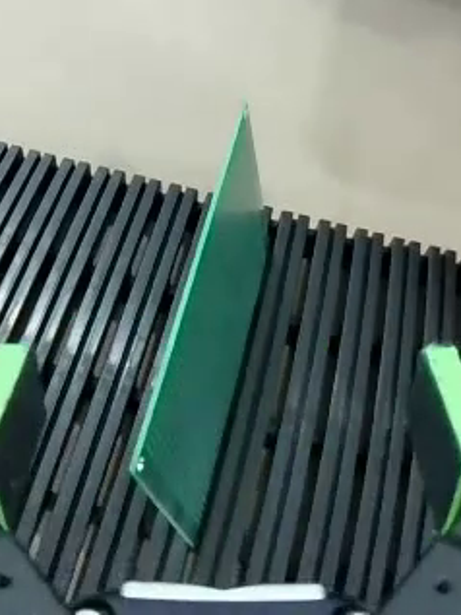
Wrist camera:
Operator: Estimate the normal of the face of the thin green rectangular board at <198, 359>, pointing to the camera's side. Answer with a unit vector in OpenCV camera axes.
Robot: x=0.97, y=0.12, z=-0.21
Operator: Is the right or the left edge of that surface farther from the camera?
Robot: Right
